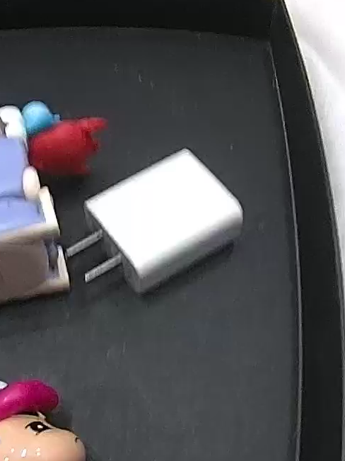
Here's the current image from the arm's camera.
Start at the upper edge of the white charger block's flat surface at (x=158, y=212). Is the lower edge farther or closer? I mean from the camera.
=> closer
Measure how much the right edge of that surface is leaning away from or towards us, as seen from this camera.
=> 5 degrees away
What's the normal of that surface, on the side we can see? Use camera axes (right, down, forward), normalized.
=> (0.11, -0.52, -0.85)
